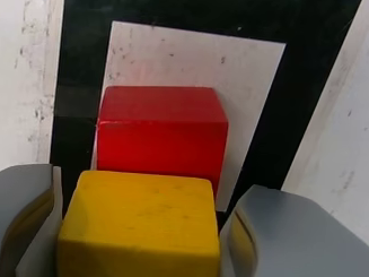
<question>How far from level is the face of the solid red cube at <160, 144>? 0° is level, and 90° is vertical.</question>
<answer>8 deg</answer>
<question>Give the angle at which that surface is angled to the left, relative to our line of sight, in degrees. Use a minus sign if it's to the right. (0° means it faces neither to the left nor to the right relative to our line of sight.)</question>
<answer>-3</answer>
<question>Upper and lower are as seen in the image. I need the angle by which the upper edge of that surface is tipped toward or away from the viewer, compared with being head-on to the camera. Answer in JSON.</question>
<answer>{"direction": "toward", "degrees": 15}</answer>
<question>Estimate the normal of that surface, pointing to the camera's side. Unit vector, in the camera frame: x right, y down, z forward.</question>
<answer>x=0.10, y=0.24, z=-0.96</answer>
